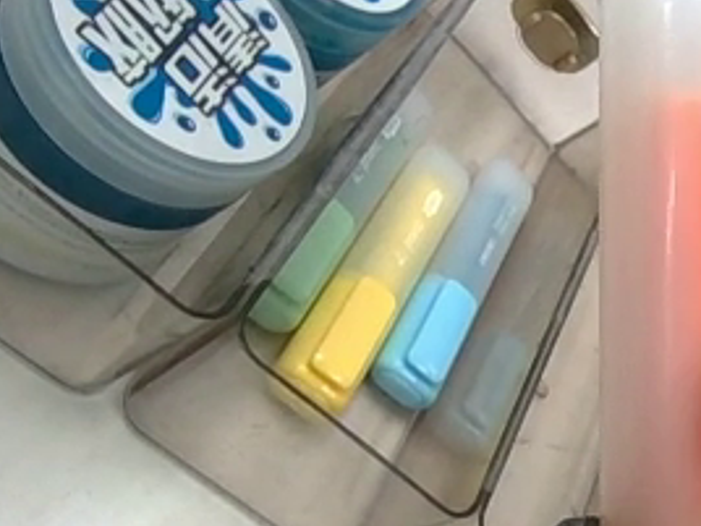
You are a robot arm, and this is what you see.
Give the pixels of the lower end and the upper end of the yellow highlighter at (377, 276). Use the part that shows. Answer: (305, 400) and (450, 154)
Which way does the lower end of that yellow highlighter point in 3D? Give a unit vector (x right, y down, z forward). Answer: (-0.37, 0.61, -0.70)
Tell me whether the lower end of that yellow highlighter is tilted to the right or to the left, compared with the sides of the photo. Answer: left
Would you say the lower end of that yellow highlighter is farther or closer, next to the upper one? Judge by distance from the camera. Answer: closer
